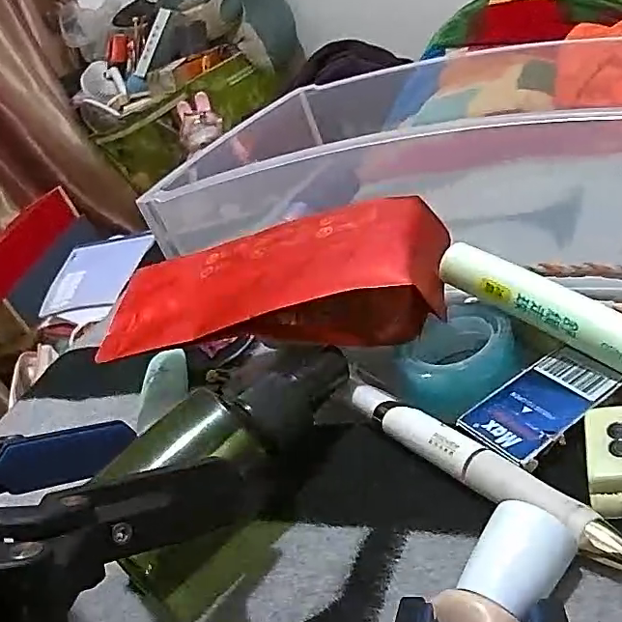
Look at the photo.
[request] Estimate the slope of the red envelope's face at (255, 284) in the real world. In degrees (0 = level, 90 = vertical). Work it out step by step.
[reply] Normal (right, down, forward): x=-0.42, y=-0.65, z=-0.63
Up: x=-0.37, y=-0.80, z=-0.47
Result: 13°
